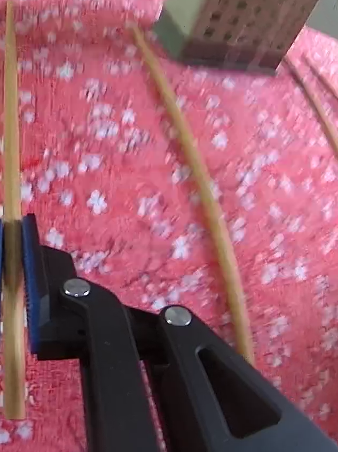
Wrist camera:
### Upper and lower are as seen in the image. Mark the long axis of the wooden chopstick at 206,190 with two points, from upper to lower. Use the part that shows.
129,22 and 246,366

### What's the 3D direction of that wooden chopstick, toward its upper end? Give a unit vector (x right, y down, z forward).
[-0.26, -0.91, 0.32]

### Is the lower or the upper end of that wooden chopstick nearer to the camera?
The lower end.

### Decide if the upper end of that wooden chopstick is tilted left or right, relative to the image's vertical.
Left.

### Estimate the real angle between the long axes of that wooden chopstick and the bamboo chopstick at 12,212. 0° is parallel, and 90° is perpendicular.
3°.

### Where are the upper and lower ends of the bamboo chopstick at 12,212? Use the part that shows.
9,1 and 14,419

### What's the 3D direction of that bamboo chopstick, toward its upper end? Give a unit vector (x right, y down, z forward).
[-0.26, -0.89, 0.37]

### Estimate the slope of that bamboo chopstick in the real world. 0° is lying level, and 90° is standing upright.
3°.

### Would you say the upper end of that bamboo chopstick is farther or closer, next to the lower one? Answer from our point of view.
Farther.

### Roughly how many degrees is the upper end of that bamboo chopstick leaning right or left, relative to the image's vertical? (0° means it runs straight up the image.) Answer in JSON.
{"direction": "left", "degrees": 1}

